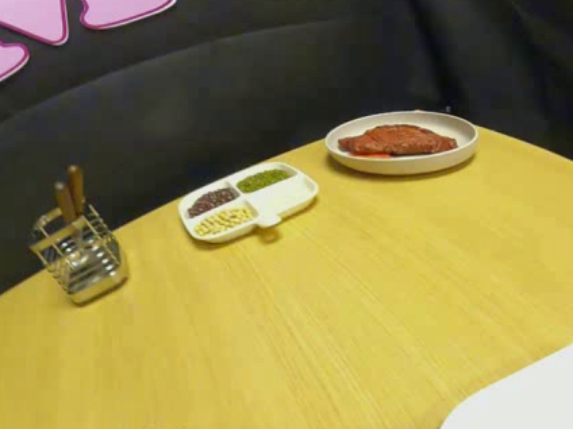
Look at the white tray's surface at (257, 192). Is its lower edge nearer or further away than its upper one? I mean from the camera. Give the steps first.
Normal (right, down, forward): (-0.28, -0.81, -0.51)
Result: nearer
